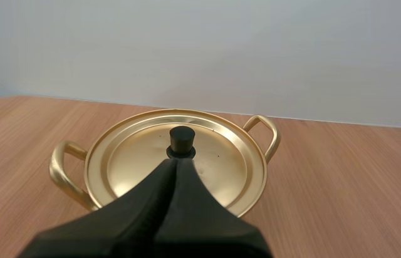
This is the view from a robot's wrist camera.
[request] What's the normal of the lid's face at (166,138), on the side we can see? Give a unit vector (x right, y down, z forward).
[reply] [0.05, -0.82, -0.58]
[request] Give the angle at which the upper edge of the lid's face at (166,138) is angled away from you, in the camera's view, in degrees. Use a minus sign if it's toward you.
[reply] 53
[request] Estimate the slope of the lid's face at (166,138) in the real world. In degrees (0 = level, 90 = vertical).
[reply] 2 degrees
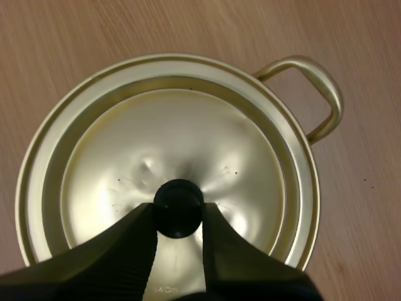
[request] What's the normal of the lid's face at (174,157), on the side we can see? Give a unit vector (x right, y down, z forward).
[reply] [0.02, -0.05, -1.00]
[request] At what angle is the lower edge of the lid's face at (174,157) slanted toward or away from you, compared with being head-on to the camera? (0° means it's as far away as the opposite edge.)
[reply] 1 degree toward
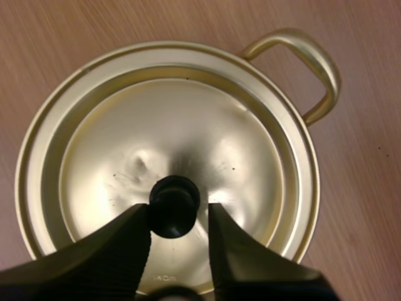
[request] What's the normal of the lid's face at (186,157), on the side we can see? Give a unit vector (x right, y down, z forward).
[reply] [-0.04, 0.12, -0.99]
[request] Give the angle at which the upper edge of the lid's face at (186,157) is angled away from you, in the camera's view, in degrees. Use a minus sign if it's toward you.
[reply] -8
